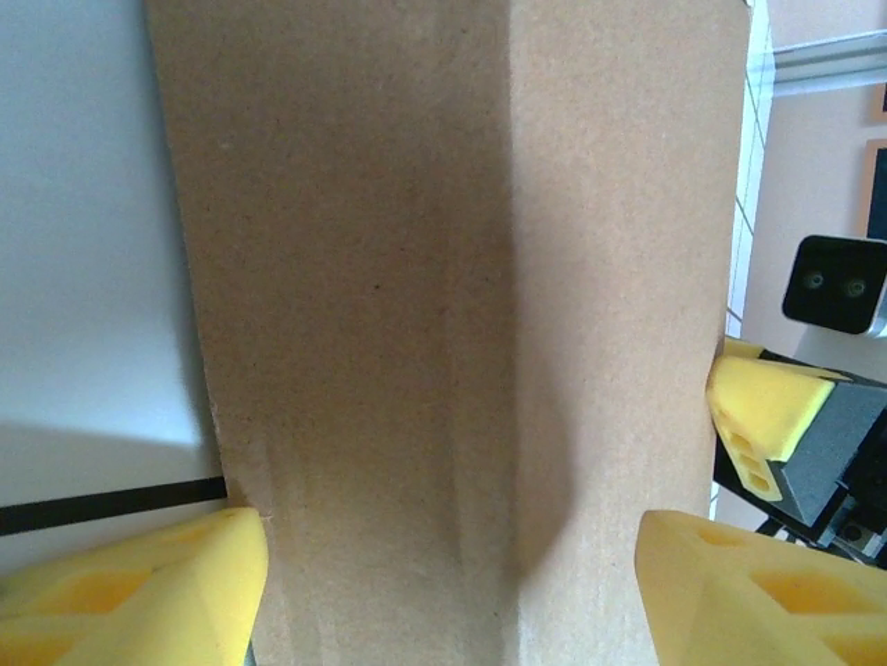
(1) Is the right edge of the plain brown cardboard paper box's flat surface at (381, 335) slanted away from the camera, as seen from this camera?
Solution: nope
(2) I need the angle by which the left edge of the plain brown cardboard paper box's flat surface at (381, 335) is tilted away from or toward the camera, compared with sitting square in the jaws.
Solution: away from the camera by 5 degrees
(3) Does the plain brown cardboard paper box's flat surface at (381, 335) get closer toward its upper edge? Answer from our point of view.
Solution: yep
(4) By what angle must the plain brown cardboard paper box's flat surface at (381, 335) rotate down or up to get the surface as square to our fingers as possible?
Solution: turn it down by 11 degrees
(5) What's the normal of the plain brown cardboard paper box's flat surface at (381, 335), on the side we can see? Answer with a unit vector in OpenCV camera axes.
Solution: (-0.10, 0.26, -0.96)
